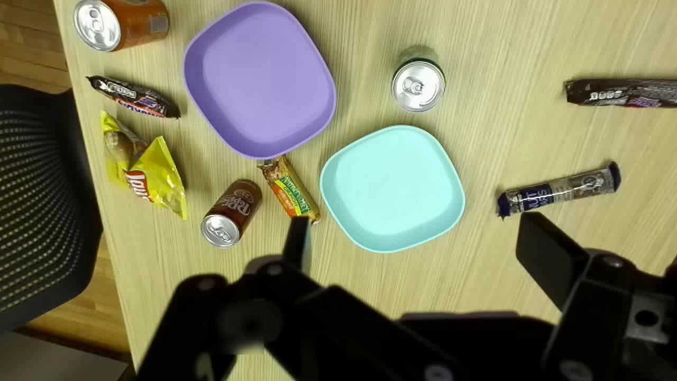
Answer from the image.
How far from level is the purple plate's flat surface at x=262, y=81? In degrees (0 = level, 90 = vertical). 0 deg
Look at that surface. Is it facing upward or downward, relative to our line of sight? Downward
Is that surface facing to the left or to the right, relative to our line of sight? To the left
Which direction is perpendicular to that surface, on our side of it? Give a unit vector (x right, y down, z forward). x=-0.13, y=0.46, z=-0.88
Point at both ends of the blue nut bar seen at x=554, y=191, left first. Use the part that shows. x=495, y=205 and x=621, y=176
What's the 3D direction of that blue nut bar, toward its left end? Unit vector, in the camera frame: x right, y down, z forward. x=-0.94, y=0.25, z=0.25
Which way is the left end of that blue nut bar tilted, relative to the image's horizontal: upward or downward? Downward
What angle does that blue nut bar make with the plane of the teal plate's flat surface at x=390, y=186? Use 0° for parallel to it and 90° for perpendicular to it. 1 deg
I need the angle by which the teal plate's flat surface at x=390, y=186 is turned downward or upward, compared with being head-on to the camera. 27 deg downward
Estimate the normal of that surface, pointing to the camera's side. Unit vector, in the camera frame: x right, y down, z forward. x=-0.13, y=0.47, z=-0.88
